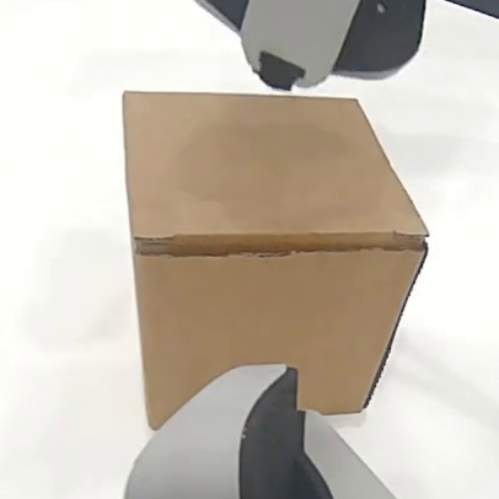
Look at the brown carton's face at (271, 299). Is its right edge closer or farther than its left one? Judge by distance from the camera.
Farther.
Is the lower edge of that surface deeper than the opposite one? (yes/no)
Yes.
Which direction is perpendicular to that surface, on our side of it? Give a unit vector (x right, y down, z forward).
(0.16, 0.57, -0.80)
